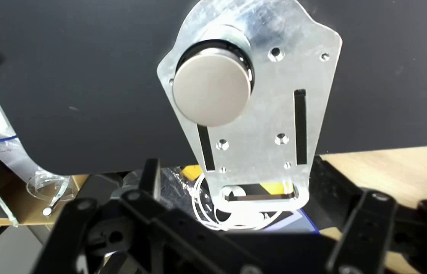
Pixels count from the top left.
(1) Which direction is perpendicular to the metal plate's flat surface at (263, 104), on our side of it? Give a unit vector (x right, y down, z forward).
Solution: x=-0.09, y=0.50, z=-0.86
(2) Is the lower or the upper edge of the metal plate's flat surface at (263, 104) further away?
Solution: The lower edge.
